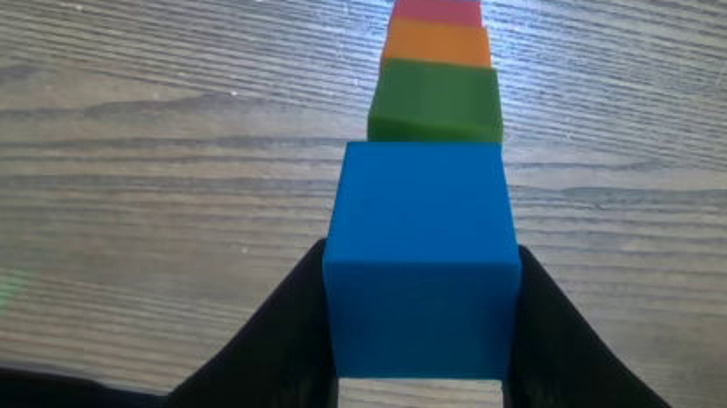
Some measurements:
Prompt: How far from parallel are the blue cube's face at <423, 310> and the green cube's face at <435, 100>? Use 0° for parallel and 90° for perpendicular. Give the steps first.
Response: Normal (right, down, forward): x=-0.12, y=0.57, z=-0.81
Other normal: x=0.00, y=-0.72, z=-0.70
Result: 81 degrees

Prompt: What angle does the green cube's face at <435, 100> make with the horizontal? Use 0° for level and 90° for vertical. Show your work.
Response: Normal (right, down, forward): x=0.00, y=-0.72, z=-0.70
Up: x=-0.14, y=0.62, z=-0.77
Result: 84 degrees

